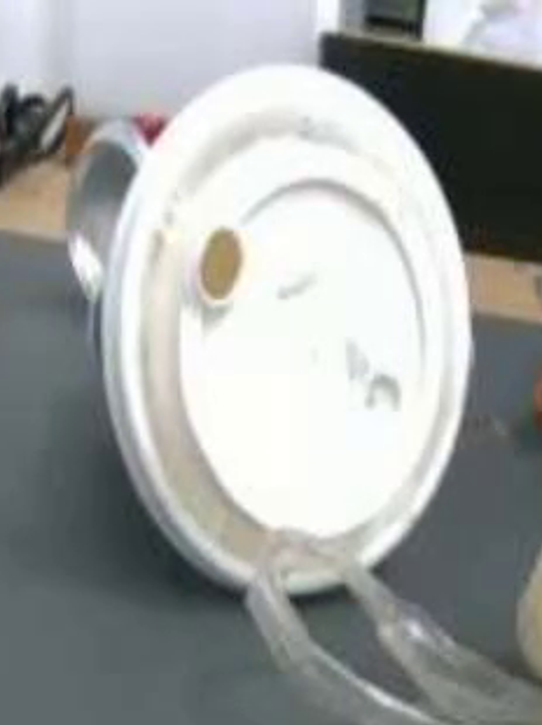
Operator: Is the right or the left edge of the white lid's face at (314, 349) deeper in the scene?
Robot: right
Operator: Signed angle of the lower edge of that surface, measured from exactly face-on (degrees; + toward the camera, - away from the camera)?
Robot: 5
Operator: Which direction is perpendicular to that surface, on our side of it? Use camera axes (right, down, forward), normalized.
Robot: [0.34, -0.07, -0.94]
